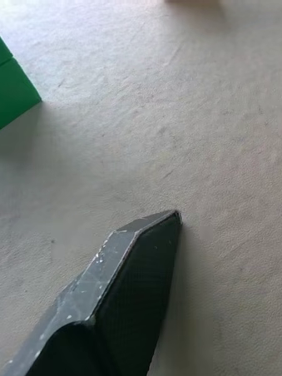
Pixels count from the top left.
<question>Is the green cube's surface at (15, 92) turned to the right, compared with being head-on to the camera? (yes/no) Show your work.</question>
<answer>Normal (right, down, forward): x=0.72, y=0.46, z=-0.52
Result: Yes.</answer>
